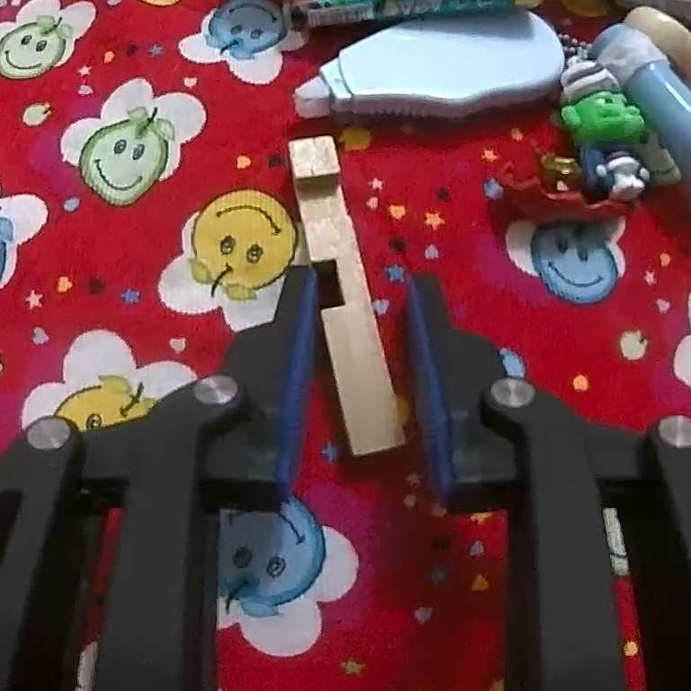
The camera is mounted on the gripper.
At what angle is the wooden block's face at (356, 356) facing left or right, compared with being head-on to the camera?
6° right
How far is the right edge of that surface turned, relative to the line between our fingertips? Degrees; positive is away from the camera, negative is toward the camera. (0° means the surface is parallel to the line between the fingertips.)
5
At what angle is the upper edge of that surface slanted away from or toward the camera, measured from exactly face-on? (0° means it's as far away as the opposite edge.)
9° away
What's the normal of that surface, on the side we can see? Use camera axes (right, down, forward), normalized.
(0.08, -0.17, -0.98)
